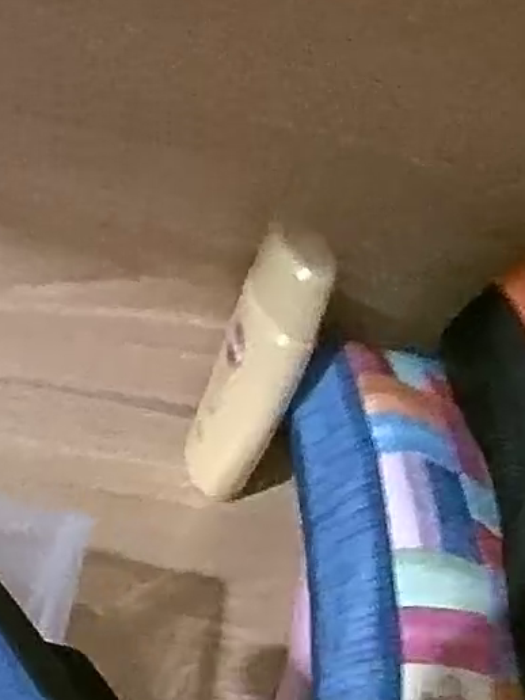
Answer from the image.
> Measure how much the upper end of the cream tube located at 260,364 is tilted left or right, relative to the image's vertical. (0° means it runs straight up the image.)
right by 21 degrees
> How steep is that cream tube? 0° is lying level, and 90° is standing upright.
88 degrees
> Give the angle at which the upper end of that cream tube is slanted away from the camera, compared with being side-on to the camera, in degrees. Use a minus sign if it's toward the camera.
-34
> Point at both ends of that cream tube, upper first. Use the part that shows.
305,229 and 205,494
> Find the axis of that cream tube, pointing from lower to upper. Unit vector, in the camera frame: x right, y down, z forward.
x=0.32, y=-0.78, z=-0.53
